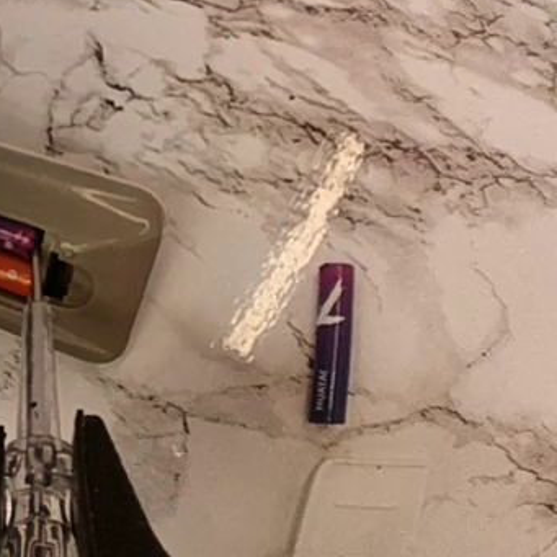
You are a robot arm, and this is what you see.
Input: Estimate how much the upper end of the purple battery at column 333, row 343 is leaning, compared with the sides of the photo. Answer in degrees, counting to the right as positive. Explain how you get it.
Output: Ends: upper column 337, row 263; lower column 326, row 424
Result: 4
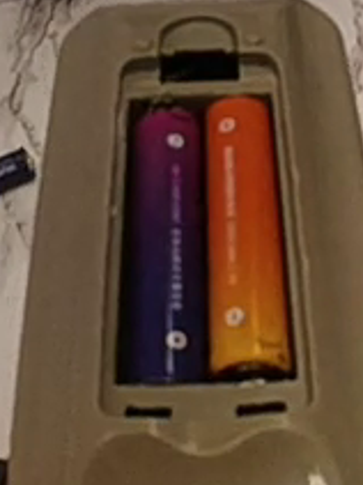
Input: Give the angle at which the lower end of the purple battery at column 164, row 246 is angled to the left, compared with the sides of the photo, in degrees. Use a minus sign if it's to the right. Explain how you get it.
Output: Ends: lower column 162, row 383; upper column 167, row 109
Result: 1
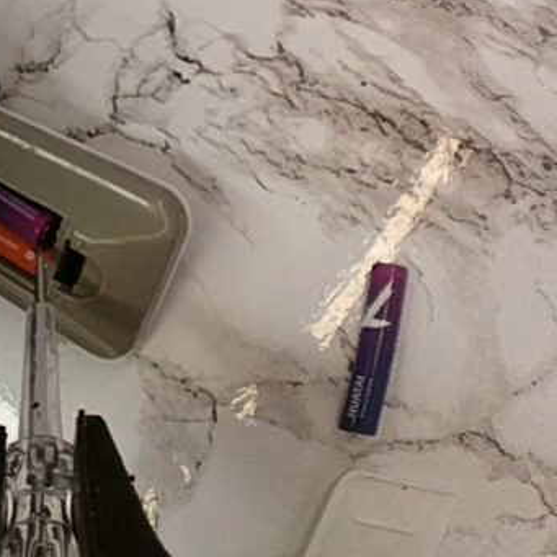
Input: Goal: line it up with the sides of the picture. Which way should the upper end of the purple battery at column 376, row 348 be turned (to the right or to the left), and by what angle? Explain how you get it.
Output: Ends: upper column 389, row 263; lower column 357, row 433
Result: Turn it left by 11°
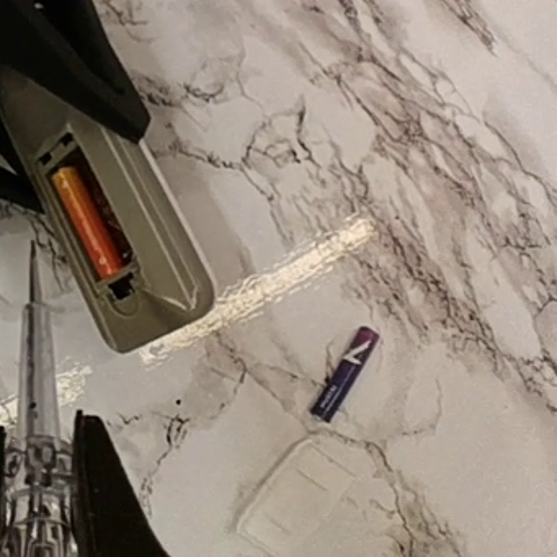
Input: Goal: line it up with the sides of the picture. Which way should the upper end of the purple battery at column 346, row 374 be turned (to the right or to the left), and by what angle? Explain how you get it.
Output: Ends: upper column 371, row 328; lower column 319, row 418
Result: Turn it left by 30°
